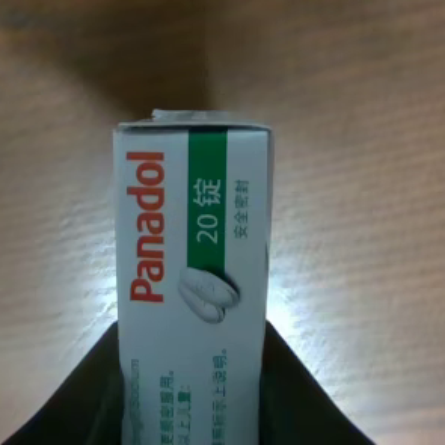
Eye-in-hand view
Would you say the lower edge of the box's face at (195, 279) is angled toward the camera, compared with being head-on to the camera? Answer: no
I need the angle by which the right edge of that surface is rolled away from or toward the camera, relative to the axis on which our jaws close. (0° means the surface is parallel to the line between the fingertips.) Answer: 3° toward the camera
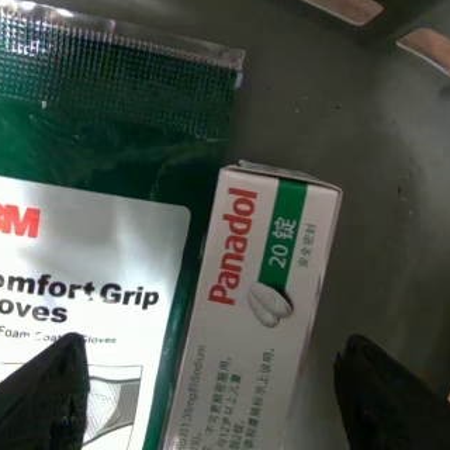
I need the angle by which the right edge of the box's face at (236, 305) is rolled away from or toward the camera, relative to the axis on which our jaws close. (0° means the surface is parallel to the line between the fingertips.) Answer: 2° away from the camera
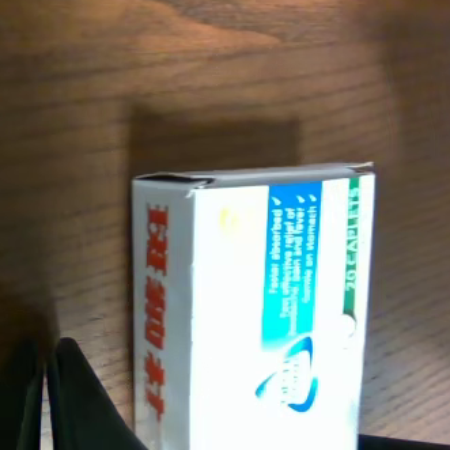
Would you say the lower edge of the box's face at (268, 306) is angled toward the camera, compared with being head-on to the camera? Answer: no
